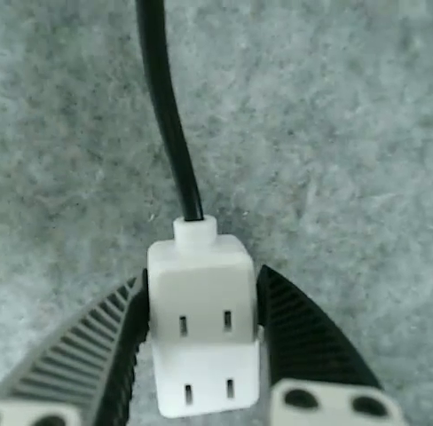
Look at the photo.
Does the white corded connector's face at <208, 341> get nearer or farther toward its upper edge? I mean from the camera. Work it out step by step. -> Normal (right, down, forward): (0.08, 0.21, -0.97)
Result: nearer
